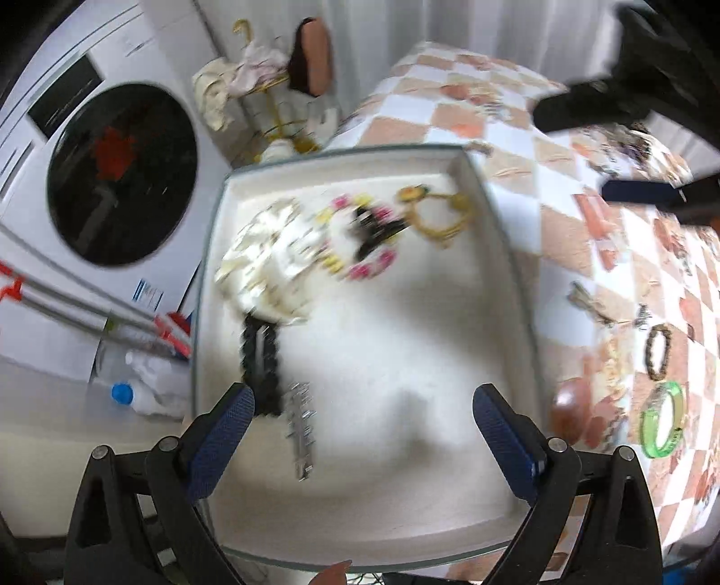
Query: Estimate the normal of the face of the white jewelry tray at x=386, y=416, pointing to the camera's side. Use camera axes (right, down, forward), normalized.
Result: [-0.08, -0.36, -0.93]
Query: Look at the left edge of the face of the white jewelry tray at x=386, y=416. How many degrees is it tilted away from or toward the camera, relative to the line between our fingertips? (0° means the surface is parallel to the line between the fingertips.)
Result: away by 5°
